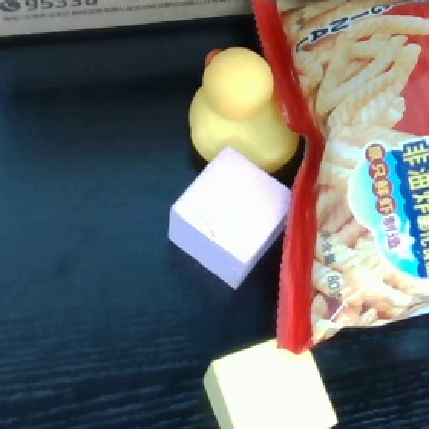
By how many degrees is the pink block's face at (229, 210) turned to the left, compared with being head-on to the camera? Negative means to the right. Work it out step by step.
Normal (right, down, forward): x=0.05, y=-0.38, z=-0.92
Result: -4
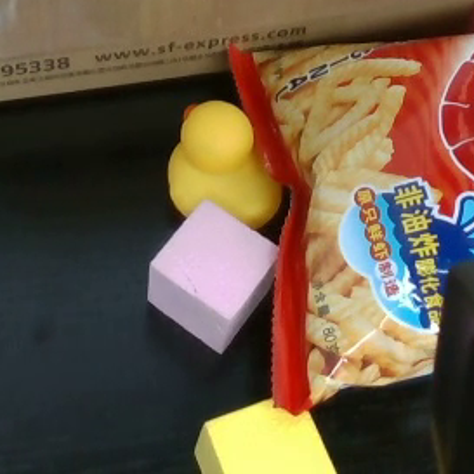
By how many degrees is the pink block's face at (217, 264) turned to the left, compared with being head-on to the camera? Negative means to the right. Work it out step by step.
Normal (right, down, forward): x=0.06, y=-0.44, z=-0.90
Result: -3
